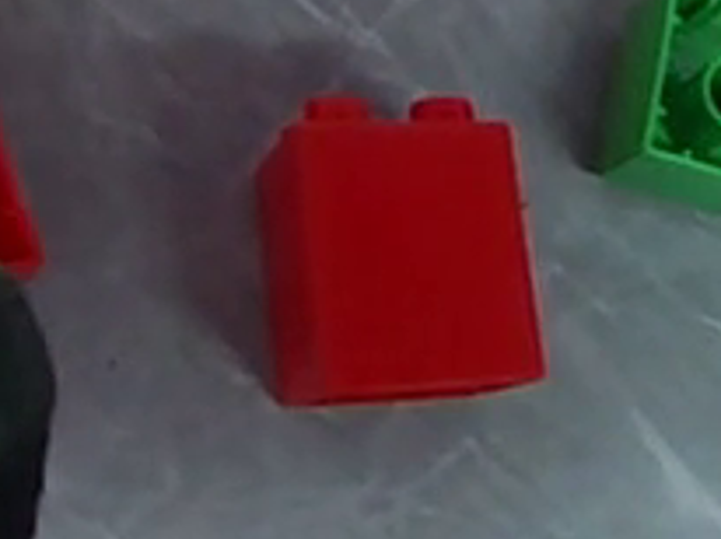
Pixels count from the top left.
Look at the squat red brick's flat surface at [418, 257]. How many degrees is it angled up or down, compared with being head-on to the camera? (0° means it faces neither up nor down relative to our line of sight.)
10° up
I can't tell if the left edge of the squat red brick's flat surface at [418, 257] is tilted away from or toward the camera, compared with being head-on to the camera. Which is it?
Toward the camera
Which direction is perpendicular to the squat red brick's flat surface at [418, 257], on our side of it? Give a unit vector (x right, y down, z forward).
[0.26, -0.15, -0.95]
